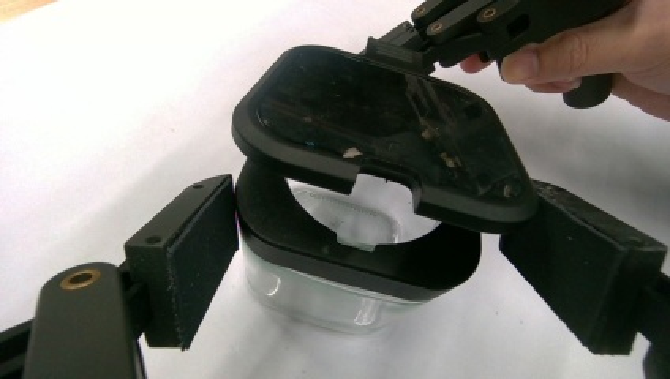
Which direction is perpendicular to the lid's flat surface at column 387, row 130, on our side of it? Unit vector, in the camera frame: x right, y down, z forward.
[0.15, -0.63, -0.76]
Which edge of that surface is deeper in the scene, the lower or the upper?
the upper edge
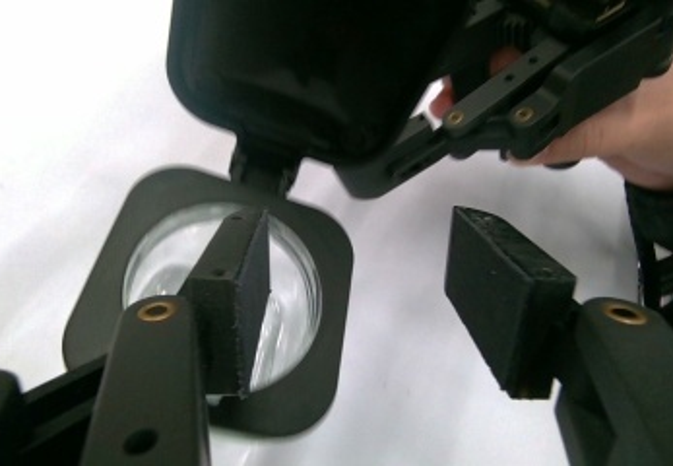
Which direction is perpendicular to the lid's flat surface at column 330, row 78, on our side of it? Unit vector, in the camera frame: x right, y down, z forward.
[-0.10, 0.71, -0.70]
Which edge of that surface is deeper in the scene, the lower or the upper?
the lower edge
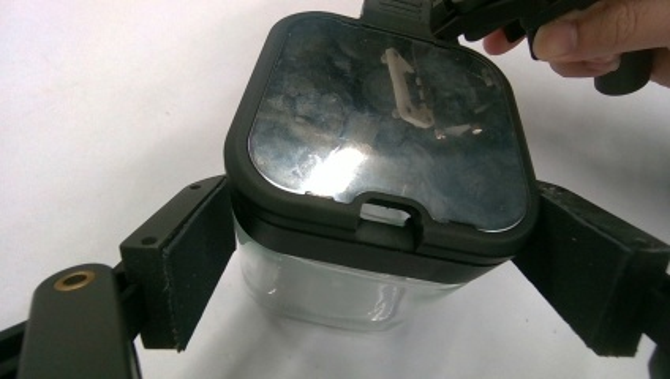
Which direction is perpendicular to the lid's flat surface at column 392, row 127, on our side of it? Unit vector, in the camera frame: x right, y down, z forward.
[0.14, -0.51, -0.85]
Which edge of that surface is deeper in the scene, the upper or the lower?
the upper edge
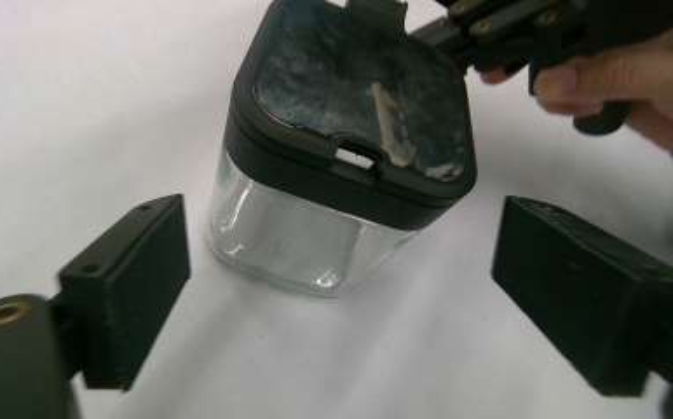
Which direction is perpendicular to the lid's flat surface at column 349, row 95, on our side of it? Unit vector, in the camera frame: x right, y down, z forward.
[0.36, -0.51, -0.78]
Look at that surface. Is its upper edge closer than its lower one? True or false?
false
